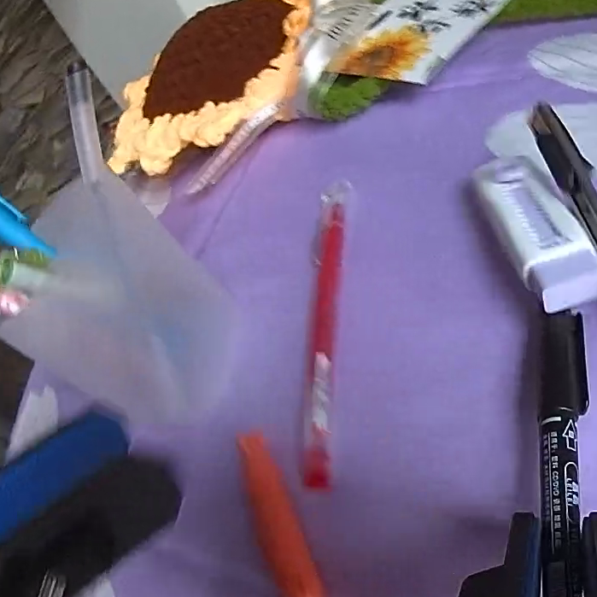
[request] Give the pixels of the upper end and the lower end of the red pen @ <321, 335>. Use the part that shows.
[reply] <339, 181> and <318, 489>
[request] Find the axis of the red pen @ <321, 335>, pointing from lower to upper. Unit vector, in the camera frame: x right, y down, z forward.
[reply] [0.09, -0.80, 0.60]
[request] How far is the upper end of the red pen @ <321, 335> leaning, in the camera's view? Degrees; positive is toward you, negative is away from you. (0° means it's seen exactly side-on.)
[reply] -36
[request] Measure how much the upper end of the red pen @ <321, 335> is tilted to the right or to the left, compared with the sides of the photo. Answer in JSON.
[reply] {"direction": "right", "degrees": 4}
